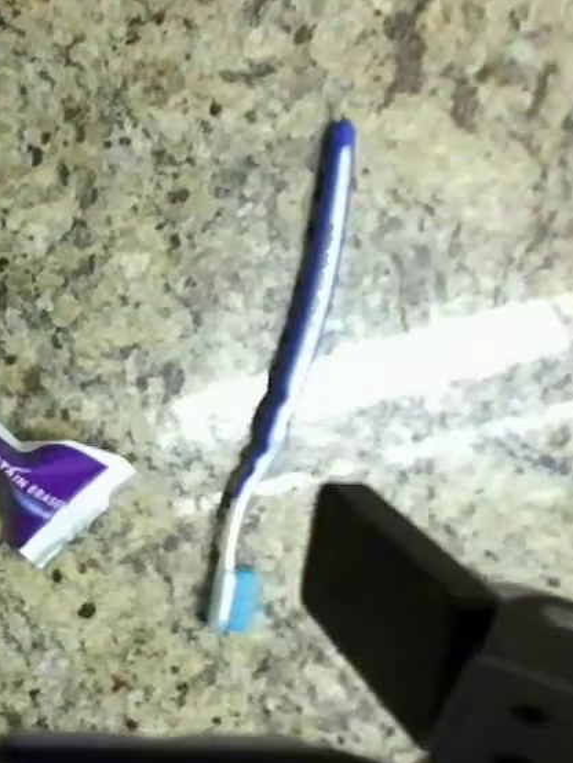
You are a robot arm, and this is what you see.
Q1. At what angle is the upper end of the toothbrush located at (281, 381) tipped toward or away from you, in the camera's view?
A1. 1 degree away

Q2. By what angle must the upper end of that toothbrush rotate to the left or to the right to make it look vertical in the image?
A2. turn it 18 degrees left

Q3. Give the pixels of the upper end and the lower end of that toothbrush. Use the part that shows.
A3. (364, 121) and (202, 625)

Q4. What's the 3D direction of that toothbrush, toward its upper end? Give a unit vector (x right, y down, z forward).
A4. x=0.28, y=-0.96, z=0.01

